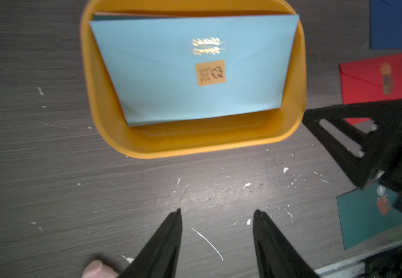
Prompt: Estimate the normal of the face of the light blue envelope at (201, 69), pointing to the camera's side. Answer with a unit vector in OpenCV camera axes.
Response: x=0.12, y=0.50, z=-0.86

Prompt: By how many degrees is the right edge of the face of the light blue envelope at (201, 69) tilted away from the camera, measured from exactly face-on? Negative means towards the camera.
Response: 7

